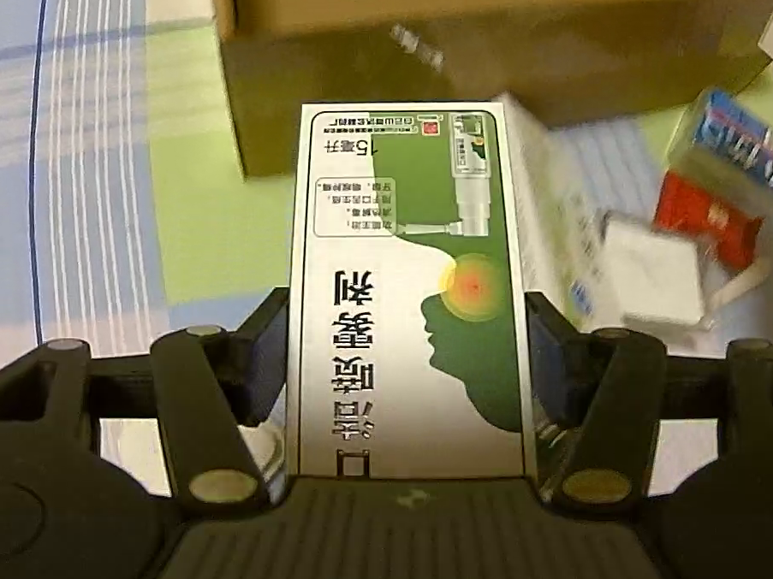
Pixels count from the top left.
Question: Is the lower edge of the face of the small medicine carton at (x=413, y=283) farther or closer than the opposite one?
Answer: Closer.

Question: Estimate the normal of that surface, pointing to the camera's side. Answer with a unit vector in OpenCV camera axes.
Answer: (-0.01, -0.28, -0.96)

